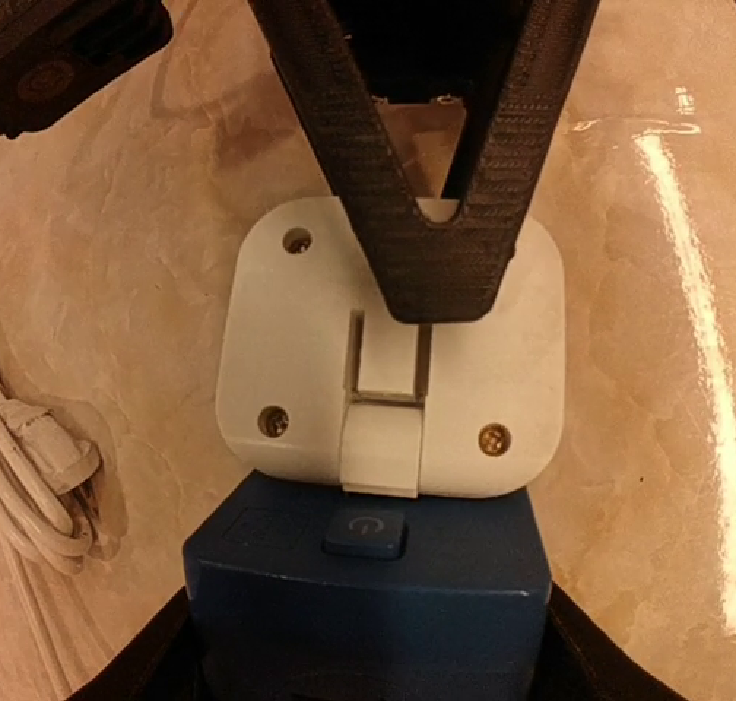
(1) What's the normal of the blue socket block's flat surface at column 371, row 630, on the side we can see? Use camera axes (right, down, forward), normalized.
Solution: x=-0.13, y=0.12, z=-0.98
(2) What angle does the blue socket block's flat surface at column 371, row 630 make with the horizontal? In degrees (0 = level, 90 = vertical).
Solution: 16 deg
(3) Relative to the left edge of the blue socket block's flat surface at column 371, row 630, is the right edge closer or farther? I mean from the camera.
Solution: closer
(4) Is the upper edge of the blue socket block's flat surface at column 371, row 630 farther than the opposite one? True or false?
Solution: false
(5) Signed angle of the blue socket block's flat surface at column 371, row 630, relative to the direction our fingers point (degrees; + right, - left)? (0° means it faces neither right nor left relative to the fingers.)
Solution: -9
